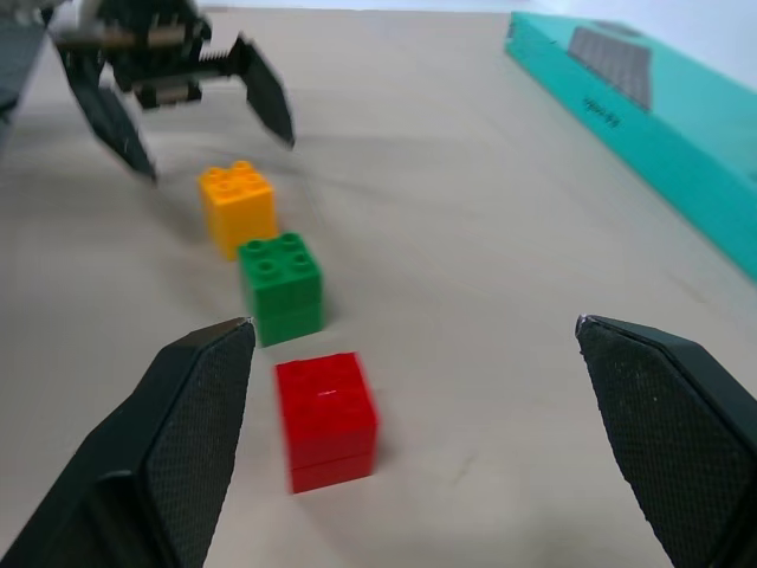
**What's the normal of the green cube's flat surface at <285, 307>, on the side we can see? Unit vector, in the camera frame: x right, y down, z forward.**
(0.43, 0.61, -0.67)

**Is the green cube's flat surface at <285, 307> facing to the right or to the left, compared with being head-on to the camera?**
right

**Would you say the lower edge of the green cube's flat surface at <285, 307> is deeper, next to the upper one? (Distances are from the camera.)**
yes

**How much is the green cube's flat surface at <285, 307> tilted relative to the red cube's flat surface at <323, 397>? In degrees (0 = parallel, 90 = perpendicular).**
84 degrees

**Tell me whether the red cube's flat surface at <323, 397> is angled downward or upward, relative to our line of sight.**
up

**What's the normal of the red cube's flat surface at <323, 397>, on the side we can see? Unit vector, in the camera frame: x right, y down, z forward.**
(0.09, -0.69, -0.72)

